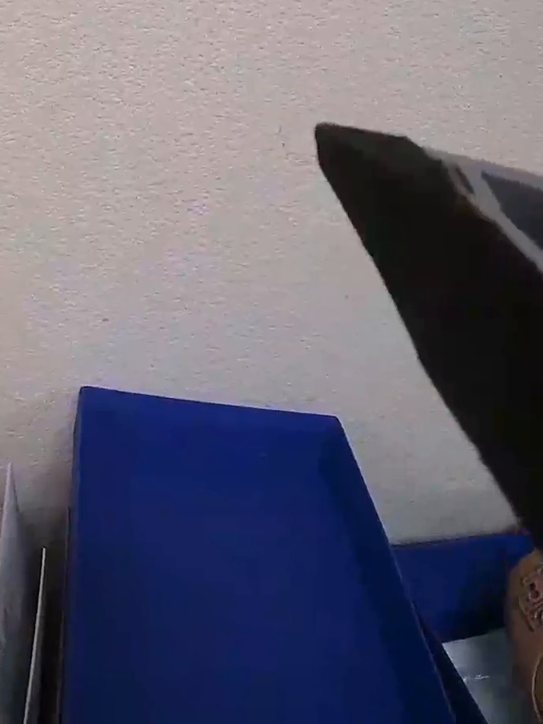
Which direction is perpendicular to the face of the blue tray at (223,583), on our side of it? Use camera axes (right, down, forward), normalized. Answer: (0.26, -0.78, -0.57)
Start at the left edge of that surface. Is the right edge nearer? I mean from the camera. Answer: no
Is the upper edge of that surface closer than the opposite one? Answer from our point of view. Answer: no
